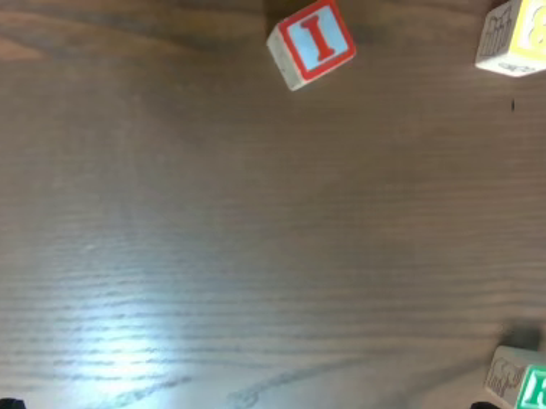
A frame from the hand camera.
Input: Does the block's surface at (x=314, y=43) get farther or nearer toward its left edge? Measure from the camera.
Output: Nearer.
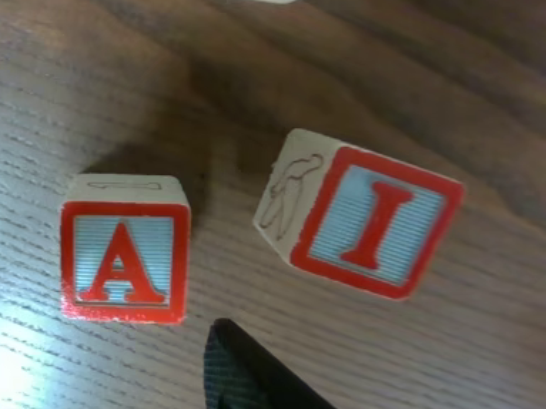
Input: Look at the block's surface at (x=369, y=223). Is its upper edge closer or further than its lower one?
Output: Closer.
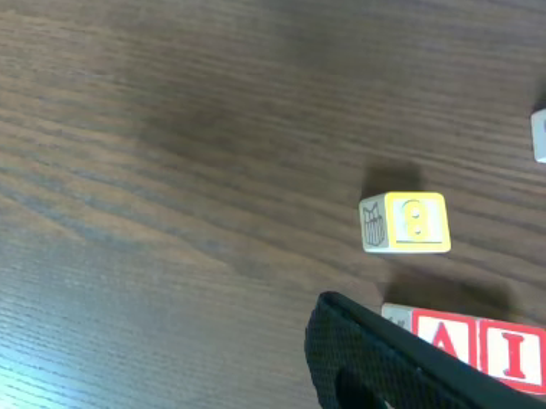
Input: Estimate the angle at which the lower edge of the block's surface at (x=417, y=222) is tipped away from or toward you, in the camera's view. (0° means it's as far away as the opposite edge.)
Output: 5° toward.
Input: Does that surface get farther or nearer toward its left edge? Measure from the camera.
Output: Nearer.
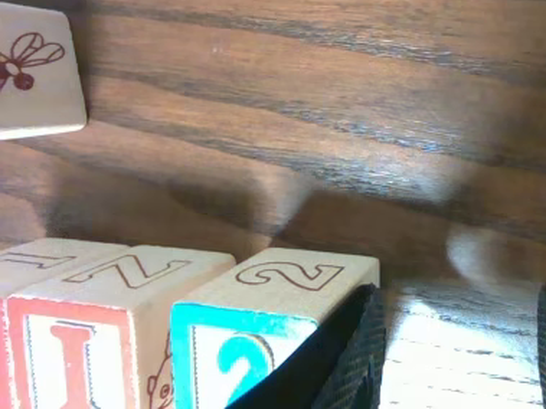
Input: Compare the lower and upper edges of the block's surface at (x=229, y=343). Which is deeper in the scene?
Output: Lower.
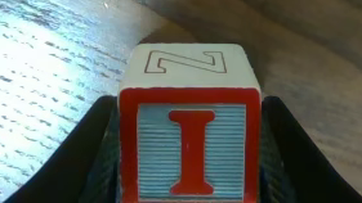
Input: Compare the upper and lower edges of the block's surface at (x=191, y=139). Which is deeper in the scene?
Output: Lower.
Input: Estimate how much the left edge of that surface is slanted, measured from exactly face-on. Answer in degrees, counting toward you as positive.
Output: 1
